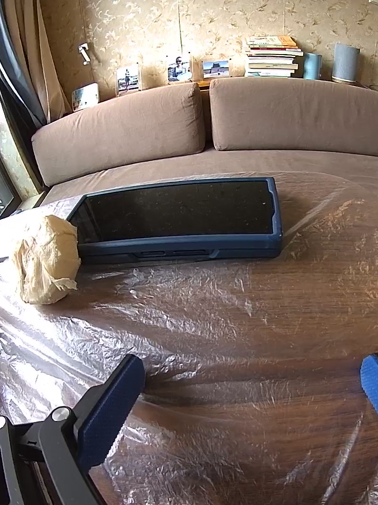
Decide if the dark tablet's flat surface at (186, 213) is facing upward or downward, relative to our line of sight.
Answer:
upward
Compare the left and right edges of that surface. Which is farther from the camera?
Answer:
the left edge
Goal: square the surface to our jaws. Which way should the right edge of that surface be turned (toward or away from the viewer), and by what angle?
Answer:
0°
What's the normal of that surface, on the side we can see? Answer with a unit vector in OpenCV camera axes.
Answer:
x=-0.19, y=-0.68, z=-0.71
